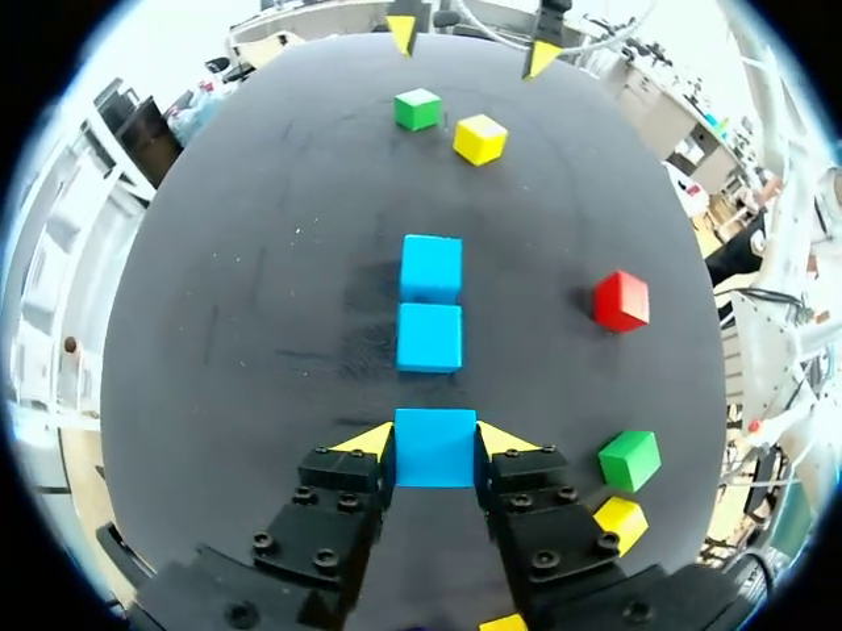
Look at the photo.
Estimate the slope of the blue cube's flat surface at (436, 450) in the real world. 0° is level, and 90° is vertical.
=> 7 degrees
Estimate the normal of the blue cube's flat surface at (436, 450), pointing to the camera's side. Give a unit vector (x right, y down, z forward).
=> (-0.03, -0.38, -0.93)
